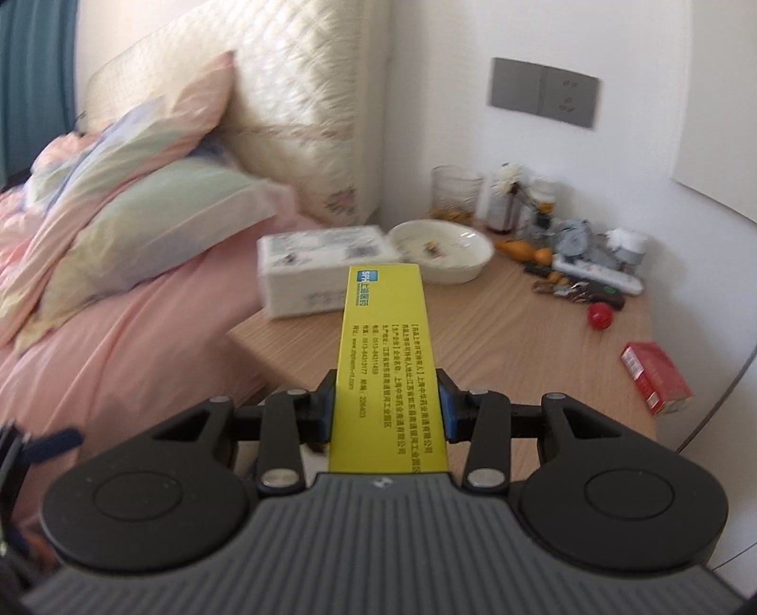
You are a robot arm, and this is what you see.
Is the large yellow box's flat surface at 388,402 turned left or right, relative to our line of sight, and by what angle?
5 degrees left
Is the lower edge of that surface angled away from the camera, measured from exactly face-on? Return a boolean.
false
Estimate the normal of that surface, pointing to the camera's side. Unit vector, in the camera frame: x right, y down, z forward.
(-0.09, -0.77, -0.63)
